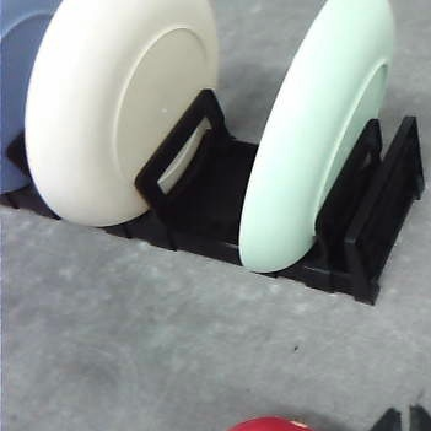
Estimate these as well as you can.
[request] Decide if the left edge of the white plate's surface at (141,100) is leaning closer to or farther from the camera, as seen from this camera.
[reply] closer
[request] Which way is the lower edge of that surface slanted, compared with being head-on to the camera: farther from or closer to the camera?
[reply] farther
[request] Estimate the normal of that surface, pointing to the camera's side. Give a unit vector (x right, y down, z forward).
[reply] (0.86, 0.38, -0.33)
